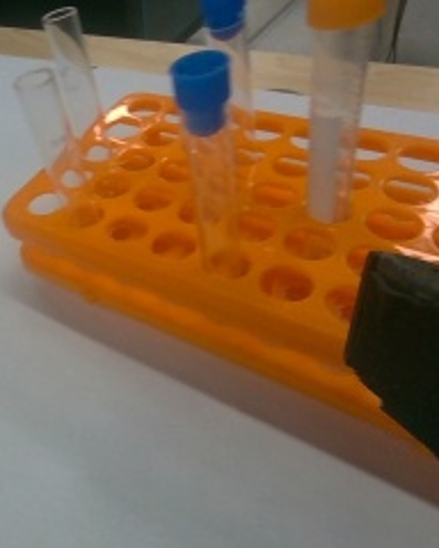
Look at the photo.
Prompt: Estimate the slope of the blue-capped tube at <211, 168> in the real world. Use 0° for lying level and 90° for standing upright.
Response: 82 degrees

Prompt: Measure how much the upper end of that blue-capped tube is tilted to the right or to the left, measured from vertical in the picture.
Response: left by 7 degrees

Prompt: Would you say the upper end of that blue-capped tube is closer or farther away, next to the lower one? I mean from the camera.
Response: closer

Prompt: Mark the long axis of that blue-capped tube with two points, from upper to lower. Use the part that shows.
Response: <197, 51> and <224, 276>

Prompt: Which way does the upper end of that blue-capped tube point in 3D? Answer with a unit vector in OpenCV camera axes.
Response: x=-0.08, y=-0.61, z=-0.79

